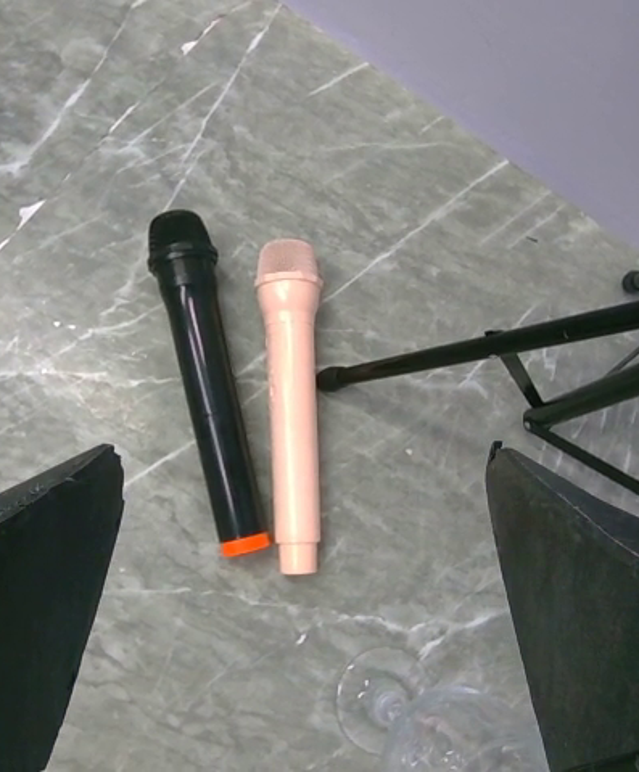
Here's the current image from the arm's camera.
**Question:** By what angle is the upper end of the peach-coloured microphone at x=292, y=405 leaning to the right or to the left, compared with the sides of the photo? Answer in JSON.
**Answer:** {"direction": "left", "degrees": 2}

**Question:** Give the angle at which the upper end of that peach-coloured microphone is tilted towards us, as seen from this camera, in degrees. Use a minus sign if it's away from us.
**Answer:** -7

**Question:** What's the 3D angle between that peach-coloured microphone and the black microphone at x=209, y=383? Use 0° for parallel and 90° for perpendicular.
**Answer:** 11°.

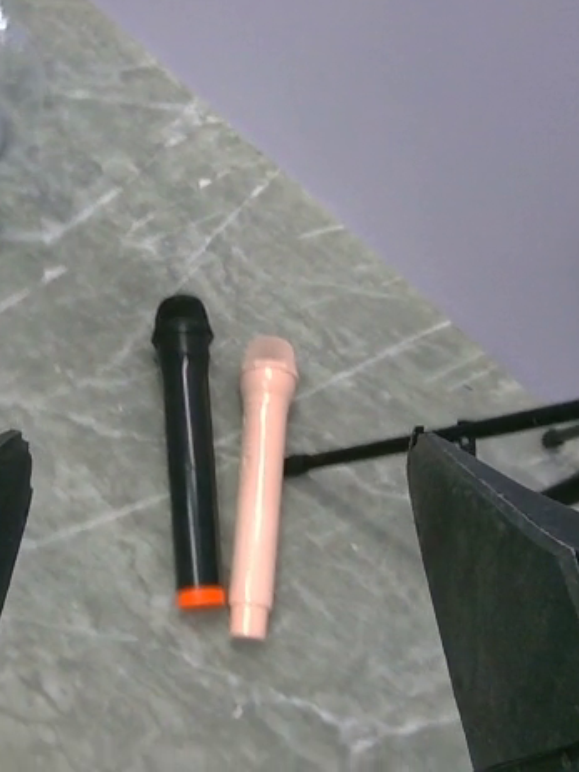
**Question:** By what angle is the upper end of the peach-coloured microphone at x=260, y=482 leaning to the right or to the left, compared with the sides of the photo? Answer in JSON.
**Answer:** {"direction": "right", "degrees": 4}

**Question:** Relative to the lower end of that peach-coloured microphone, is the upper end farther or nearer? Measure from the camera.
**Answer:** Farther.

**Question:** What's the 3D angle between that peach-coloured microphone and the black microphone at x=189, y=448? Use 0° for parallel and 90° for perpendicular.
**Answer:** 11°.

